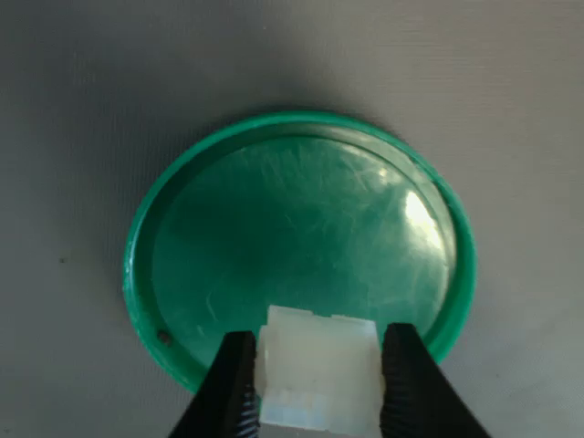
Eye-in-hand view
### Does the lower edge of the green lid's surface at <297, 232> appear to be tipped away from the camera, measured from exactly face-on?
yes

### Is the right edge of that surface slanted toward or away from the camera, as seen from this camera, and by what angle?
away from the camera by 3°

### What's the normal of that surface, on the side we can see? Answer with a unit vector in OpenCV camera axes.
(0.04, 0.38, -0.93)

